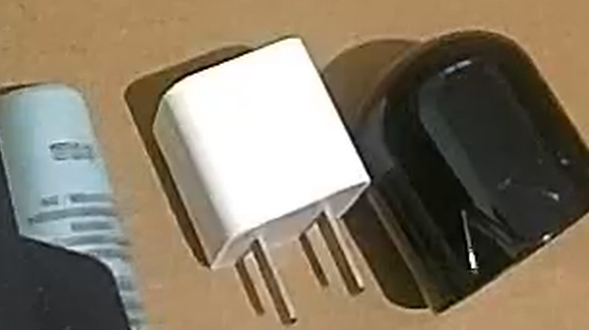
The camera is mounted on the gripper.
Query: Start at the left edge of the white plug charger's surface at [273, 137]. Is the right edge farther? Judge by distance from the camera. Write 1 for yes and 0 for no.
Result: 1
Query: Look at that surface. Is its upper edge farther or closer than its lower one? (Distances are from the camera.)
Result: farther
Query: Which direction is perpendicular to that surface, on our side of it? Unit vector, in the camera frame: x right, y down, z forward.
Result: [0.22, -0.25, -0.94]
